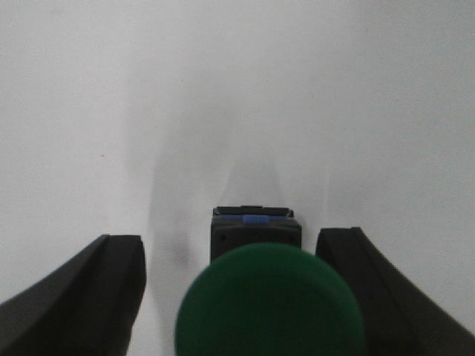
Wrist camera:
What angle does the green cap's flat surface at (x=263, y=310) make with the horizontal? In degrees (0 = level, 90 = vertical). 28°
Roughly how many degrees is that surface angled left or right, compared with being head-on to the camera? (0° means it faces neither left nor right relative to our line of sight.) left by 3°
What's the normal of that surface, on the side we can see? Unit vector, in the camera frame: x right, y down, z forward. [-0.12, -0.42, -0.90]
